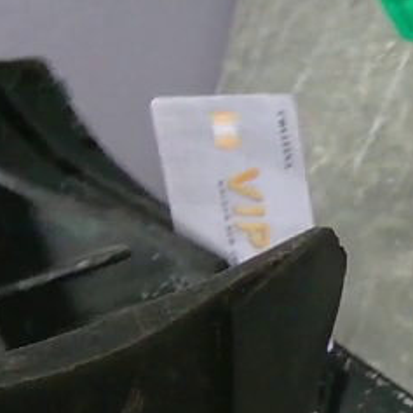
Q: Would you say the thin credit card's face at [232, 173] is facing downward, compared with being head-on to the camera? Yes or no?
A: Yes.
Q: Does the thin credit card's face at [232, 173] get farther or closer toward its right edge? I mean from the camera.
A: Closer.
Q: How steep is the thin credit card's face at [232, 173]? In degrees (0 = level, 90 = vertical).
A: 38 degrees.
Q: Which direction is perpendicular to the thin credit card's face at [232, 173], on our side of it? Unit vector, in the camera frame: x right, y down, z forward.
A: (-0.63, 0.29, -0.71)
